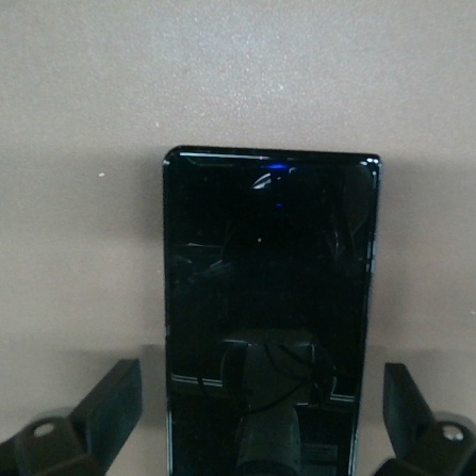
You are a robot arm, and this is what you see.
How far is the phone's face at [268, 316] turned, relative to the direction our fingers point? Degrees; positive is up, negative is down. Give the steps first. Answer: Normal (right, down, forward): x=-0.12, y=0.25, z=-0.96
Fingers: x=0.12, y=-0.15, z=0.98
Result: -6
